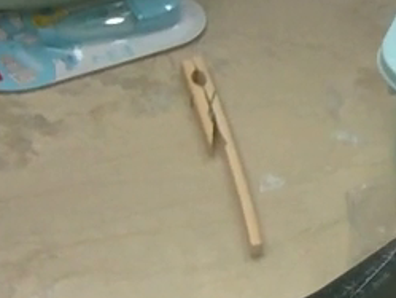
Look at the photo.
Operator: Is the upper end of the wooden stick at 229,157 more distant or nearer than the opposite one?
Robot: more distant
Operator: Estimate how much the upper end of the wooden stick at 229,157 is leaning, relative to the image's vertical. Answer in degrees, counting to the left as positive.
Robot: 21
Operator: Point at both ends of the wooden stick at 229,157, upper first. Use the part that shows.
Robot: 191,57 and 267,253
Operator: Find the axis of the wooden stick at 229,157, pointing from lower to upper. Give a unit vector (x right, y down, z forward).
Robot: x=-0.23, y=-0.74, z=0.63
